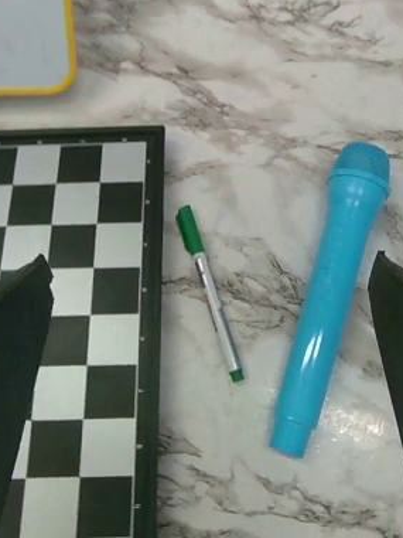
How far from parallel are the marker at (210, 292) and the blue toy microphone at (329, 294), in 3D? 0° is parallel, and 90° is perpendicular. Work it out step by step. Ends: upper (182, 207); lower (240, 381)
Axis, lower to upper (right, down, forward): x=-0.31, y=-0.91, z=0.27
Other ends: upper (366, 143); lower (288, 455)
Other axis, lower to upper: x=0.31, y=-0.93, z=0.18
Result: 36 deg
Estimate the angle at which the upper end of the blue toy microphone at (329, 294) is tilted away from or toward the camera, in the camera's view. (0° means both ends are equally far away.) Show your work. Ends: upper (366, 143); lower (288, 455)
Axis, lower to upper (right, down, forward): x=0.31, y=-0.93, z=0.18
Result: away by 13 deg
